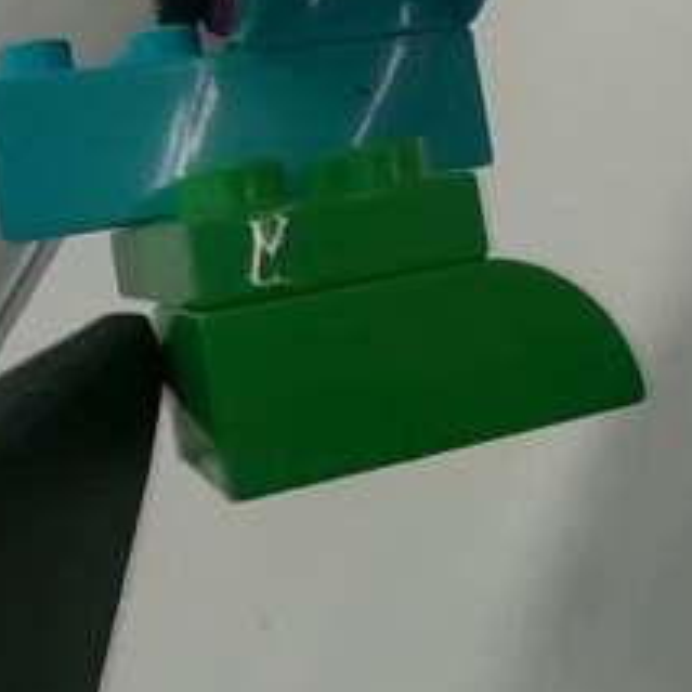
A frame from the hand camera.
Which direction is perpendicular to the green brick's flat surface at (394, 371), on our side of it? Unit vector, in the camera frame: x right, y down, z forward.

(0.12, -0.10, -0.99)

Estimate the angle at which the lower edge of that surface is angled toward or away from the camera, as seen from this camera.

Toward by 5 degrees

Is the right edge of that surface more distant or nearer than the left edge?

More distant

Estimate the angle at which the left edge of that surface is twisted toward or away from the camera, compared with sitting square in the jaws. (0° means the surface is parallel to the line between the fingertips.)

Toward by 13 degrees

